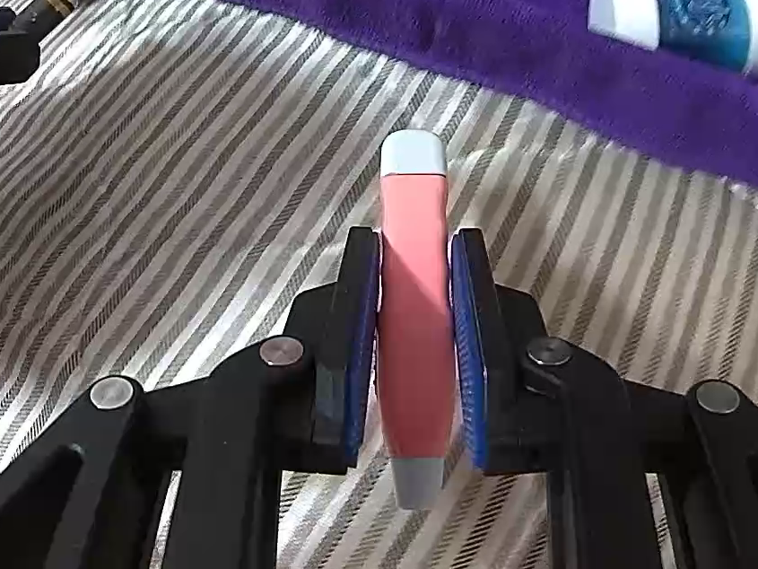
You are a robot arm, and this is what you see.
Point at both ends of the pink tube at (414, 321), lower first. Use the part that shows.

(416, 509) and (412, 130)

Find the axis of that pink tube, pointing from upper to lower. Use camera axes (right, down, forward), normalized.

[-0.01, 0.98, -0.22]

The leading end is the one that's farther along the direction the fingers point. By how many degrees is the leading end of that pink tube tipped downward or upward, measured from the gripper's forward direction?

up by 44 degrees

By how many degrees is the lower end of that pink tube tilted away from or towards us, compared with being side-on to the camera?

towards by 10 degrees

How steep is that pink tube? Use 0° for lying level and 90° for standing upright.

4 degrees

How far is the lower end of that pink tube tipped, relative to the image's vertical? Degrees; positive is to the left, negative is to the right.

-1

